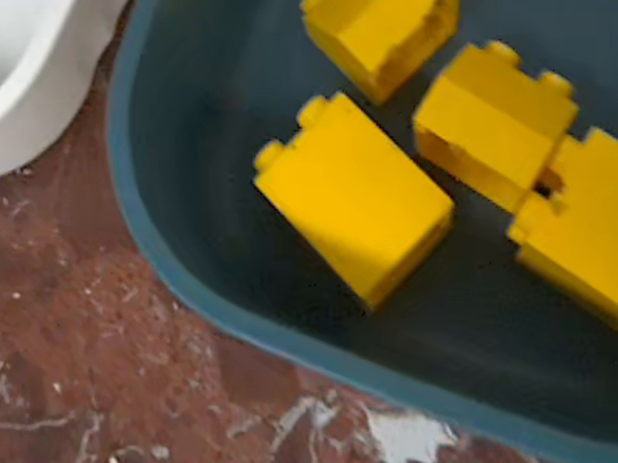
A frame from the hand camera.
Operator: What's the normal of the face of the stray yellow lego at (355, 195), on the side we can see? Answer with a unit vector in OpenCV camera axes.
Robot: (-0.10, -0.16, -0.98)
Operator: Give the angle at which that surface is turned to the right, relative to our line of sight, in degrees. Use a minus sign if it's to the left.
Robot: -3
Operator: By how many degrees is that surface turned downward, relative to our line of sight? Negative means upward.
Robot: -11
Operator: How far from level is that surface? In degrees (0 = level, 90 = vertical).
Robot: 1°.
